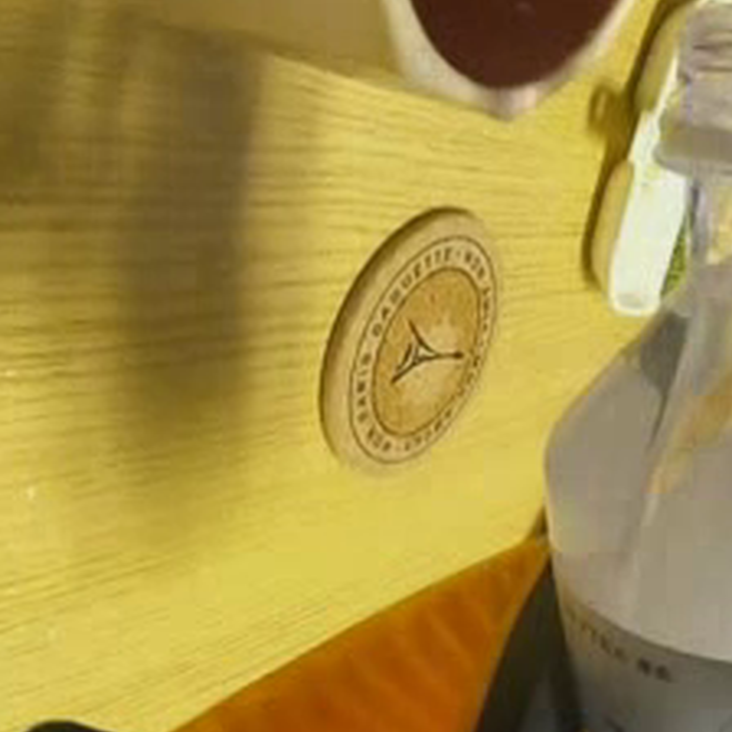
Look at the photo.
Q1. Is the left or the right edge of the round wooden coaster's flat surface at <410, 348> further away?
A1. Right.

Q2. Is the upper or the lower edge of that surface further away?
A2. Lower.

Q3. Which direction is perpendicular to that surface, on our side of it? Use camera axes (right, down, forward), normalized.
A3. x=0.81, y=0.26, z=-0.53

